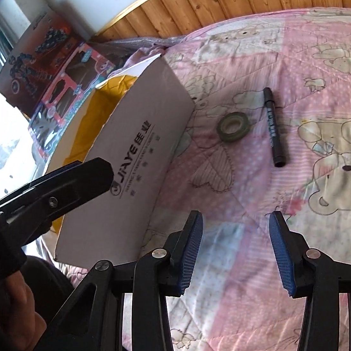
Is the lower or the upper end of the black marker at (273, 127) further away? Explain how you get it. Ends: lower (279, 167); upper (265, 87)
Axis, upper to lower (right, down, forward): [-0.12, 0.90, -0.43]
Result: the upper end
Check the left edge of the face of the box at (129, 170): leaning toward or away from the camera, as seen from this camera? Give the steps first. Normal (right, down, forward): [0.75, 0.08, -0.65]
Result: toward the camera
